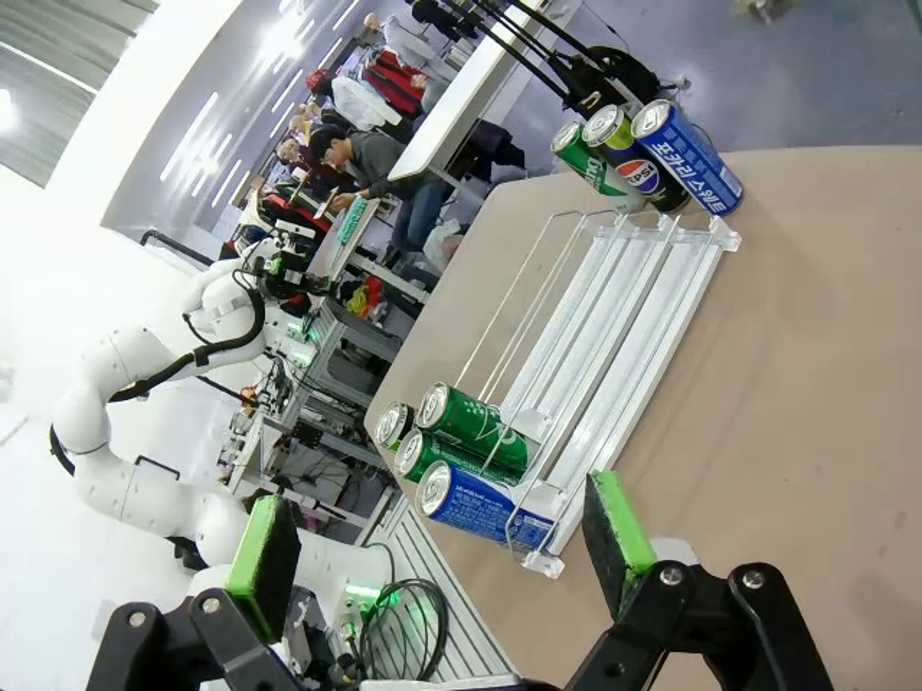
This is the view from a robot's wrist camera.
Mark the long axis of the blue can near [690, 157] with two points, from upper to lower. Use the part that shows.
[643, 108] and [735, 208]
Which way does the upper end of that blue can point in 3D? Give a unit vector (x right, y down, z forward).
x=-0.79, y=-0.50, z=-0.35
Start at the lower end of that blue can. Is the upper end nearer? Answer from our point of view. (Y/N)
Y
